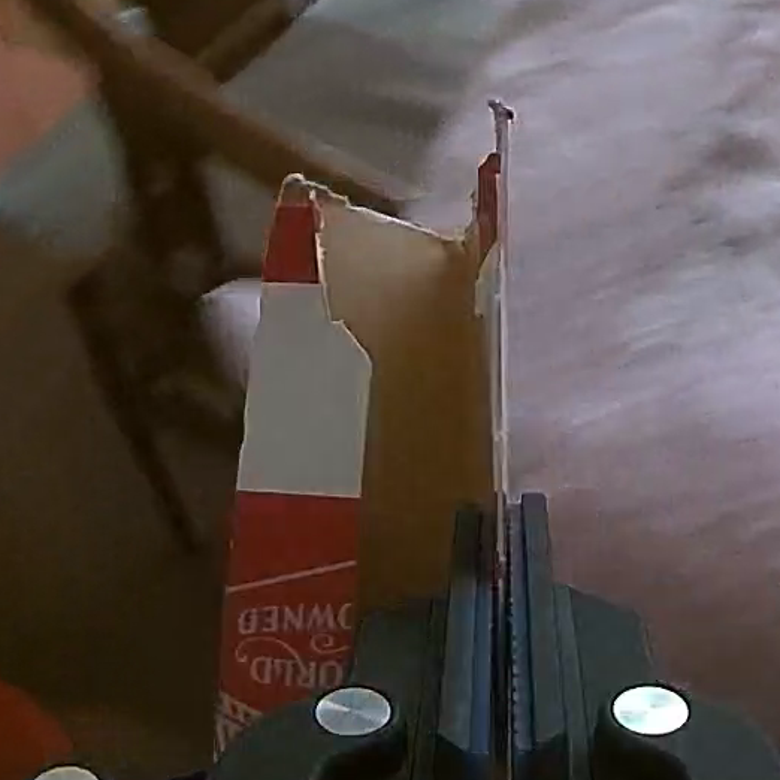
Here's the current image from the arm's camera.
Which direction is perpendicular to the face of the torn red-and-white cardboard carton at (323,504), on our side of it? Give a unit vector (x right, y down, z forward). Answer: [-0.18, -0.27, -0.95]
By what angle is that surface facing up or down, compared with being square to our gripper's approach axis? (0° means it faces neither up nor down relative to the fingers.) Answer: 37 degrees up
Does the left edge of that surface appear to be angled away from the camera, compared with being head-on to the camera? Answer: yes
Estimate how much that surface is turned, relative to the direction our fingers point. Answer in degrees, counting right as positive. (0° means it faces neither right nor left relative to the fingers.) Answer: -5
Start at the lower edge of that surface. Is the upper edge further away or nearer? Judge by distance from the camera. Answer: further away
